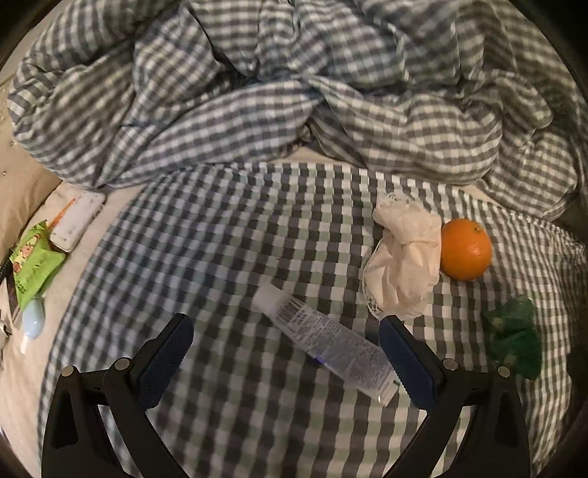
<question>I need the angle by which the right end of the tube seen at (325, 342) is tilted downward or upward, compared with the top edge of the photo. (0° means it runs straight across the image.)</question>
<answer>36 degrees downward</answer>
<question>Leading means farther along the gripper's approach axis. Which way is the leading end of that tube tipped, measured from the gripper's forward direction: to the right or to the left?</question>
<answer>to the left</answer>
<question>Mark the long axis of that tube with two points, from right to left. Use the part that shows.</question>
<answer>(398, 390) and (255, 288)</answer>
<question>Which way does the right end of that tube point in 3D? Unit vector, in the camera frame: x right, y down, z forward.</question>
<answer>(0.78, 0.51, -0.36)</answer>
